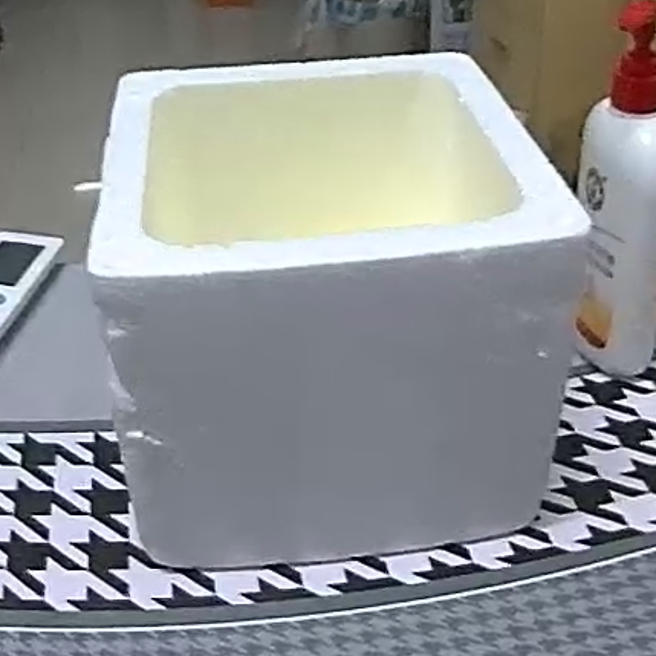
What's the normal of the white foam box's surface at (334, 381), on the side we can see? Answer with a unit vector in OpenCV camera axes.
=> [0.13, 0.61, -0.78]
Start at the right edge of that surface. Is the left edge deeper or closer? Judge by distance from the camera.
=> closer
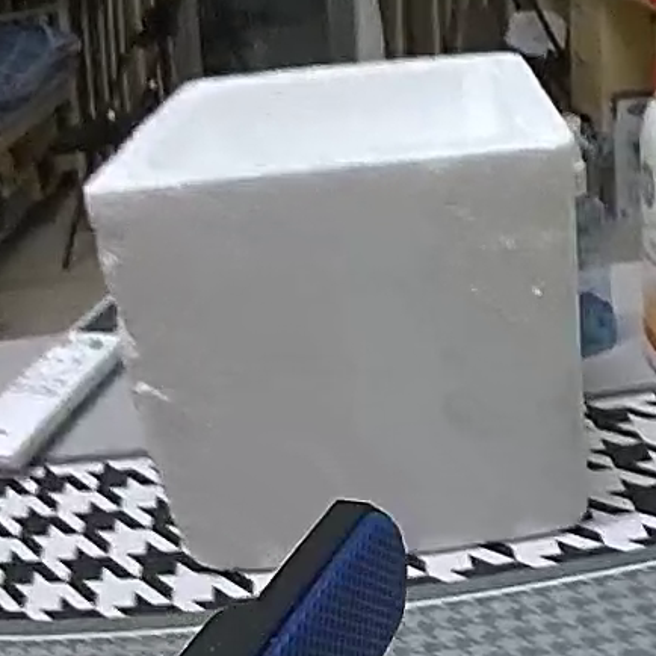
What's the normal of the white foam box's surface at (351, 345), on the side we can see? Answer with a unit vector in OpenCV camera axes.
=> [-0.06, 0.44, -0.90]
